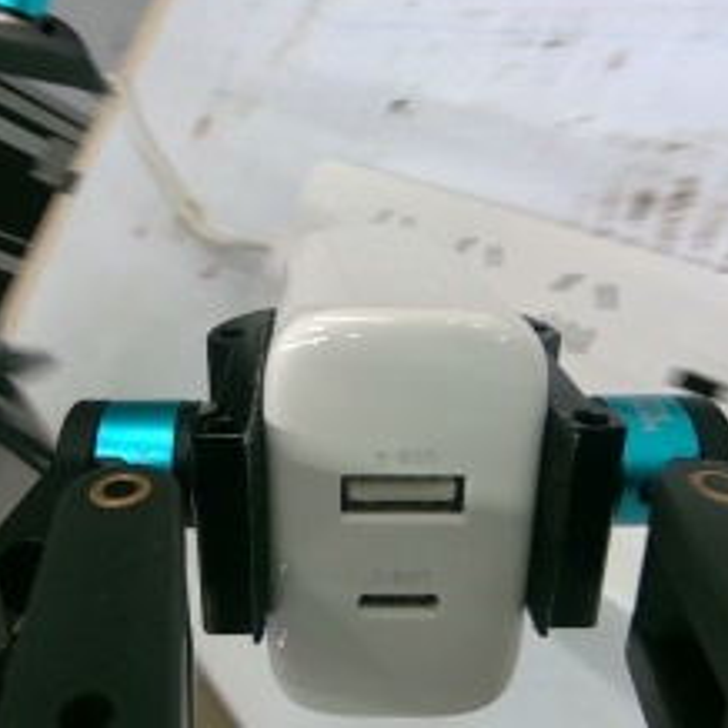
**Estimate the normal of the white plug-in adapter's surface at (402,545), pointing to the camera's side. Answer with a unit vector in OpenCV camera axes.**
[0.06, 0.32, -0.95]

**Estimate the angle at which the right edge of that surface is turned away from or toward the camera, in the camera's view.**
6 degrees away from the camera.

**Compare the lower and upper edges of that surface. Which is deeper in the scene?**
The lower edge.

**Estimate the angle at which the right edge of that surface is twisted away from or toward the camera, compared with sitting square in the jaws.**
2 degrees toward the camera.

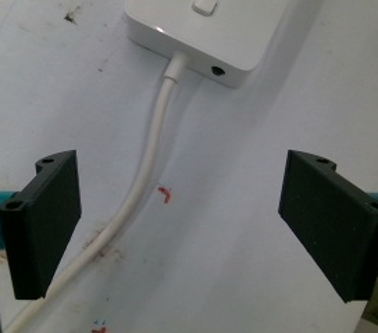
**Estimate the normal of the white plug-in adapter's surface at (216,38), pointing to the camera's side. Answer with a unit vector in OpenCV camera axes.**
[0.10, -0.07, -0.99]

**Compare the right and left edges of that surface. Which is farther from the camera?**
The right edge.

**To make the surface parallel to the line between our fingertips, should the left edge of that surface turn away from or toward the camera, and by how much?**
Turn it 1 degree toward the camera.

